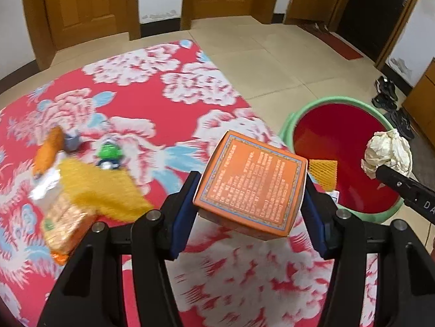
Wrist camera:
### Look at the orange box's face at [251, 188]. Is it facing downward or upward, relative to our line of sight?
Up

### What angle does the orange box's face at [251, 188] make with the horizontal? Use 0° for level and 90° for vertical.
6°

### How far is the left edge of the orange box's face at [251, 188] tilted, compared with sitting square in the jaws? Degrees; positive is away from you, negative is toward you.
-9

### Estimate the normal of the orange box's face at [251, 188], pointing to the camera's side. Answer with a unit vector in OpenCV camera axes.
x=0.03, y=-0.40, z=-0.92

